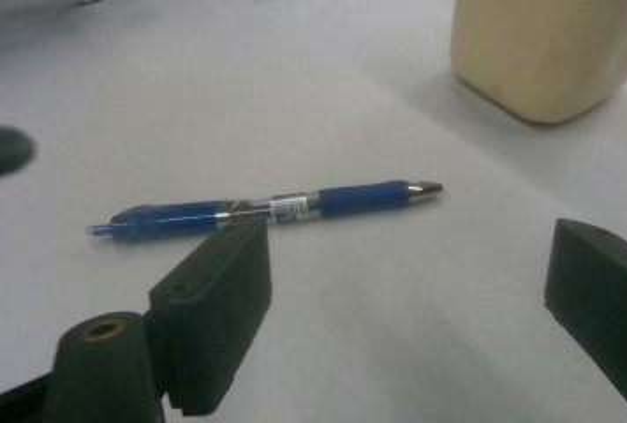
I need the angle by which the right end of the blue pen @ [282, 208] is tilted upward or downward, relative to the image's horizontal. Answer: 6° upward
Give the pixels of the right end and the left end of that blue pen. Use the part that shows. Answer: [441, 190] and [88, 230]
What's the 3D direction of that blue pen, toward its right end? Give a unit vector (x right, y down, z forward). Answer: x=0.99, y=-0.12, z=-0.06
